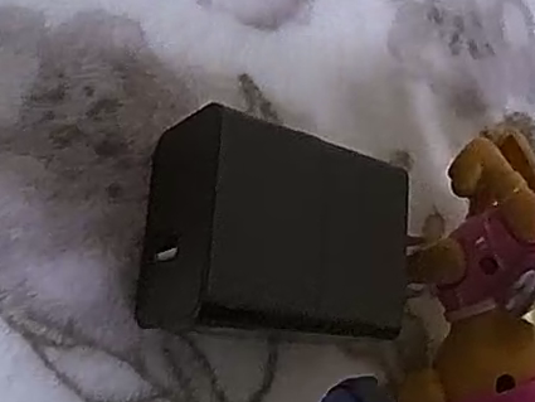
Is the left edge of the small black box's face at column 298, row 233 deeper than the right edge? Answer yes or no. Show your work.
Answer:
Normal (right, down, forward): x=0.58, y=-0.17, z=-0.80
Result: no
